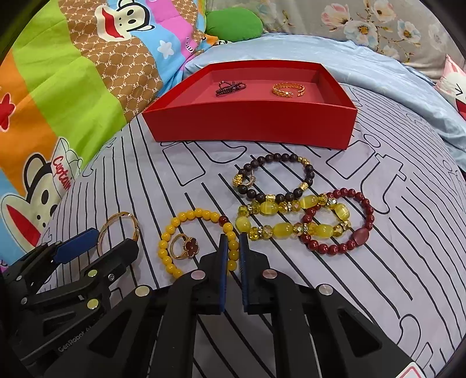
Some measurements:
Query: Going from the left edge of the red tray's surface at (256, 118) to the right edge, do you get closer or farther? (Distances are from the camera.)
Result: Closer.
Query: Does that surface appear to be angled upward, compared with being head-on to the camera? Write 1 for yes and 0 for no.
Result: 0
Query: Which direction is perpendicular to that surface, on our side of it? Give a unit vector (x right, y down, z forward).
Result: x=-0.24, y=0.80, z=-0.55
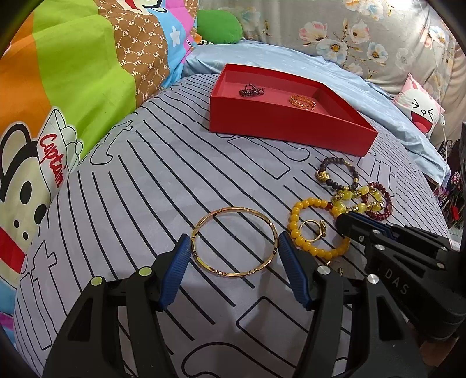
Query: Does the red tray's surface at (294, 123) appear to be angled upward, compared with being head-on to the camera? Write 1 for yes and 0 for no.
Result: 0
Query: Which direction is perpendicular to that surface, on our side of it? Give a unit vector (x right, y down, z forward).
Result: x=-0.04, y=0.79, z=-0.61
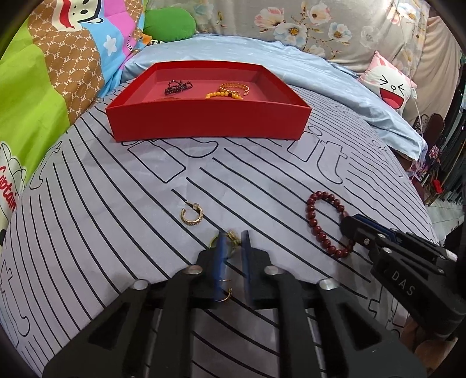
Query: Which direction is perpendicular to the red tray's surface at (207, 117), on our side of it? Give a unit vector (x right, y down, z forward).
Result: x=0.12, y=0.81, z=-0.58
